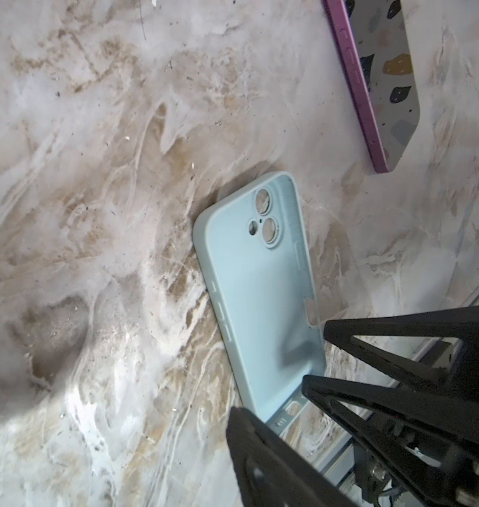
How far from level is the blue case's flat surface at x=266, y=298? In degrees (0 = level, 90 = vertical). 1 degree.
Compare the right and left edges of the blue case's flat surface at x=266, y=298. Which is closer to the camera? The left edge.
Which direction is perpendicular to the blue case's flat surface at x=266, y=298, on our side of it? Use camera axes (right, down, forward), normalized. (0.80, 0.06, -0.60)
